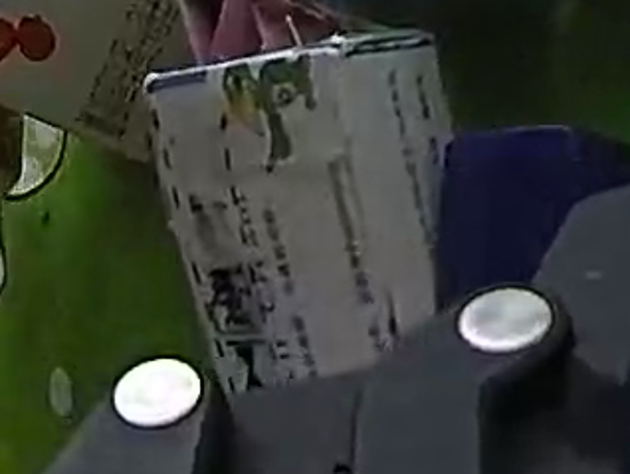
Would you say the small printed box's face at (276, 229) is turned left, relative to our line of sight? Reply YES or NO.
YES

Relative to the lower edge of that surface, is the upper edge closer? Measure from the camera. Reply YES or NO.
YES

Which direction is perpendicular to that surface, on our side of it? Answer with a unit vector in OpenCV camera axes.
x=-0.56, y=0.21, z=-0.80

